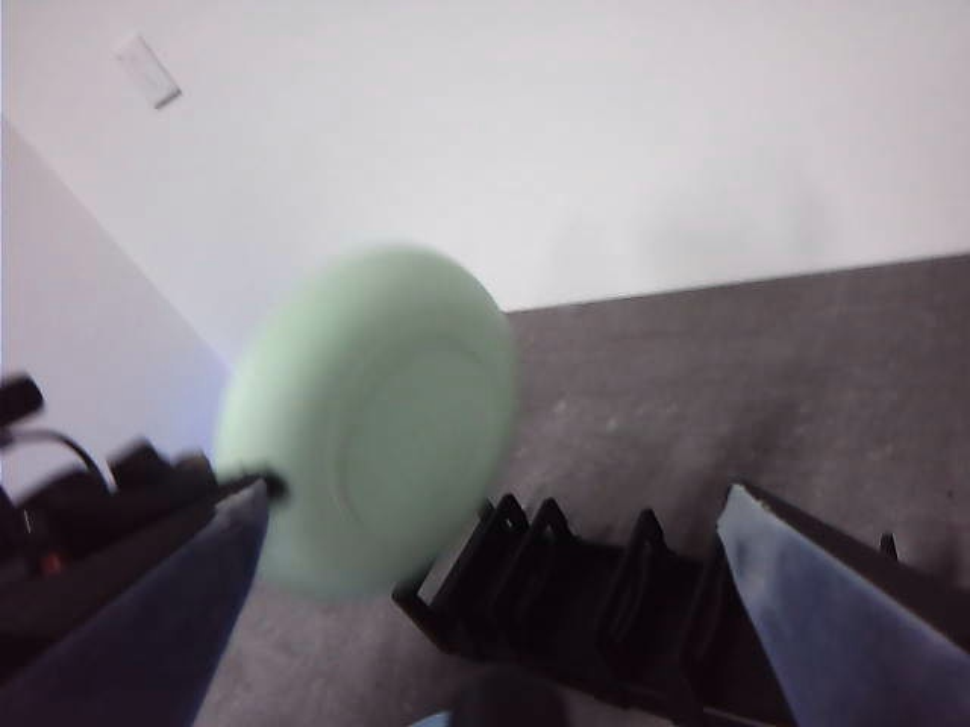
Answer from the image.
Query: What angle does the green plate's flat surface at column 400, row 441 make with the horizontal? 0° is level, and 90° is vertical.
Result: 82°
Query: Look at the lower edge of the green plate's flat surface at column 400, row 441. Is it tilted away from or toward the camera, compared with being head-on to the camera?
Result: away
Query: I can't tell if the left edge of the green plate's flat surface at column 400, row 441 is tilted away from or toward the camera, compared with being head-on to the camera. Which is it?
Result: toward
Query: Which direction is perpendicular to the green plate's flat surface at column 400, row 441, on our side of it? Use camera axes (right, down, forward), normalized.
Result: x=0.71, y=0.16, z=-0.69
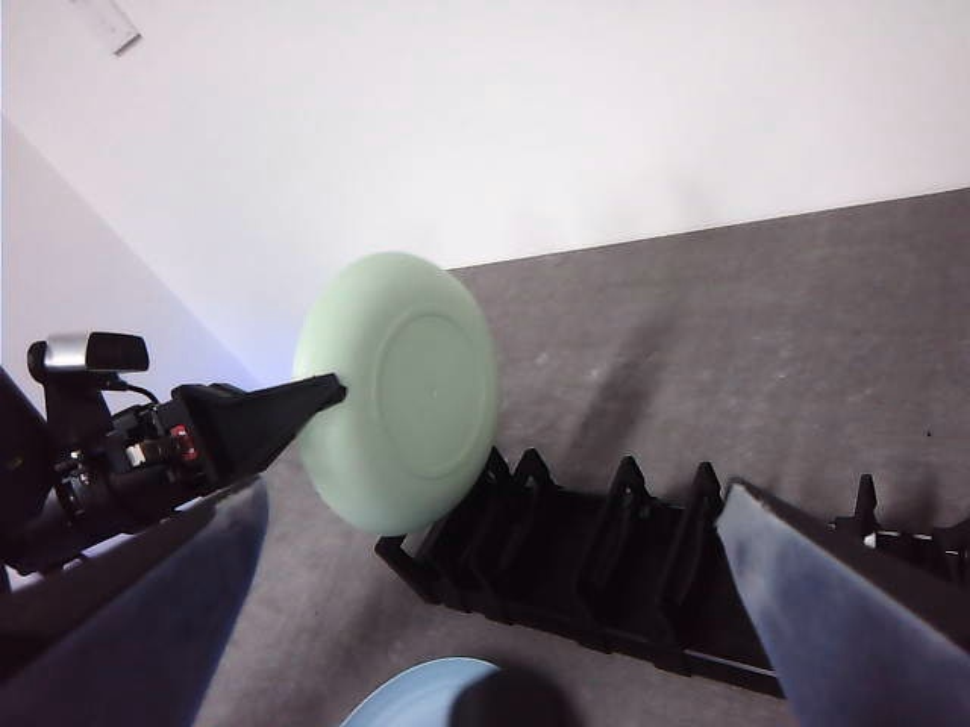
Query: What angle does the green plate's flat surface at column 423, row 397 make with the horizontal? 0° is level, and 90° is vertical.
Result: 89°
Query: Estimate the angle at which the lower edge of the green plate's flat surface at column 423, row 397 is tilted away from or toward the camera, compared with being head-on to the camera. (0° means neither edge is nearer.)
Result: away by 2°
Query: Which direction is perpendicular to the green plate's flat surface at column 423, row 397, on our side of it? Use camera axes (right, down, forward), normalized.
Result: x=0.73, y=0.00, z=-0.68
